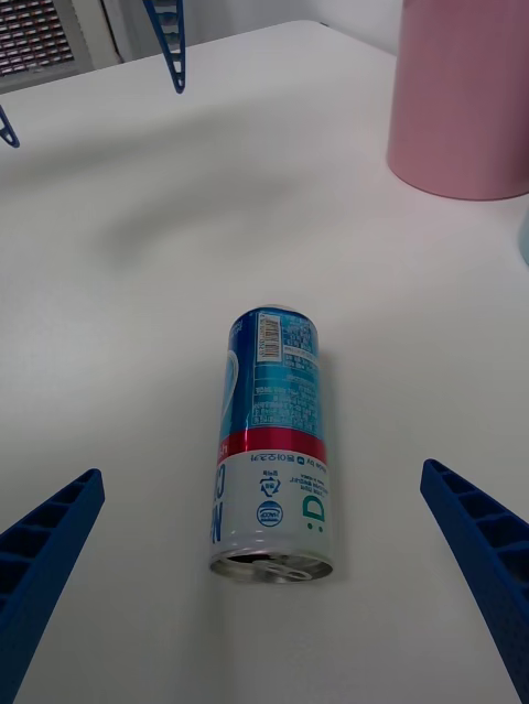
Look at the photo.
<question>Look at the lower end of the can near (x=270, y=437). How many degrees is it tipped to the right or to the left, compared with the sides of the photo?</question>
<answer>3 deg to the left</answer>
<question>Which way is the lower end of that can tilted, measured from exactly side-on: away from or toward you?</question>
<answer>toward me</answer>
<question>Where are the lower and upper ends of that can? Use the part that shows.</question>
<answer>(x=264, y=581) and (x=276, y=306)</answer>
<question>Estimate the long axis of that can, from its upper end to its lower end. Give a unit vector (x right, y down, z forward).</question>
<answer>x=-0.05, y=0.78, z=-0.62</answer>
